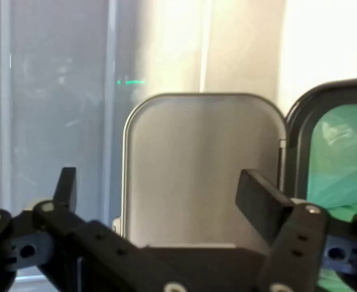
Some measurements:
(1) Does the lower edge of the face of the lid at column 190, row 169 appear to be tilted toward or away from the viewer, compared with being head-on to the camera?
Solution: Away.
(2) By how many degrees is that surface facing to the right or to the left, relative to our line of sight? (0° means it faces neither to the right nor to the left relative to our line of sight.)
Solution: 12° right.
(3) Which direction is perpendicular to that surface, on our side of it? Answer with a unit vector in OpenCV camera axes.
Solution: x=0.17, y=0.10, z=-0.98
